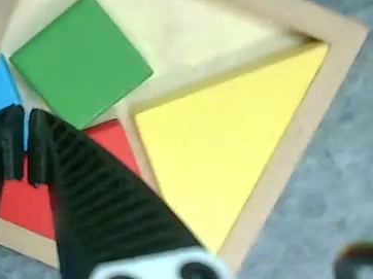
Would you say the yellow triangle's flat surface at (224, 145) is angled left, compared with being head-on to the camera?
No
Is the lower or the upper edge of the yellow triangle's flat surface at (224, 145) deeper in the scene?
The lower edge
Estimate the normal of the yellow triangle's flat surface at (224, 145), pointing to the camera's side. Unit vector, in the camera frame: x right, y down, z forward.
(0.22, 0.34, -0.92)
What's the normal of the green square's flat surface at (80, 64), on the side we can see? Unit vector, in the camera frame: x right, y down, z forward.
(0.21, 0.35, -0.91)
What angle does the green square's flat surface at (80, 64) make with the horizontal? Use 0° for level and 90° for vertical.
0°
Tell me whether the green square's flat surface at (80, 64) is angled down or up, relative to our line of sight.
Down
